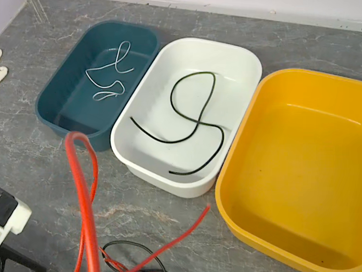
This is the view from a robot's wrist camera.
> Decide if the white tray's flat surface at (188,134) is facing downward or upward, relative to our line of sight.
up
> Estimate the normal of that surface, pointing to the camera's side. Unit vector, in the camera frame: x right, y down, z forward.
(-0.10, -0.52, -0.85)
